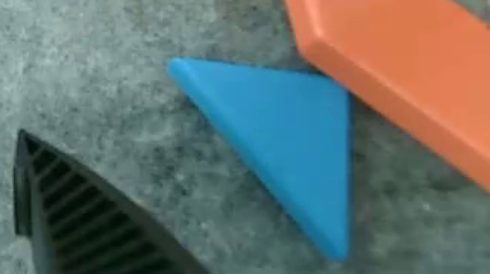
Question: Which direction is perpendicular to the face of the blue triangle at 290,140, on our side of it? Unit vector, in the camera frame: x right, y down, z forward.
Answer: [0.28, -0.07, -0.96]

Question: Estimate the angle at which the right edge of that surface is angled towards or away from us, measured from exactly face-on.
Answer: 19 deg away

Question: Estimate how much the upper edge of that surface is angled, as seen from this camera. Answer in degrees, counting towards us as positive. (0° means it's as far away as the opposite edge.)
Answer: -4

